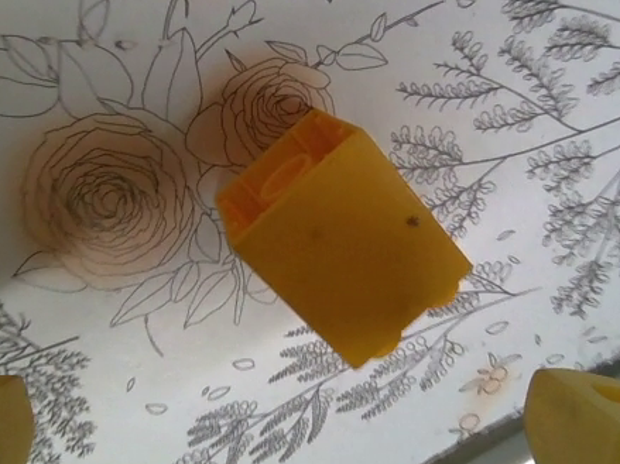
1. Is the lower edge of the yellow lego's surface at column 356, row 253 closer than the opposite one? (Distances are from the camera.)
no
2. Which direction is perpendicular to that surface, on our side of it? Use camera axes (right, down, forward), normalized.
(0.15, 0.26, -0.95)
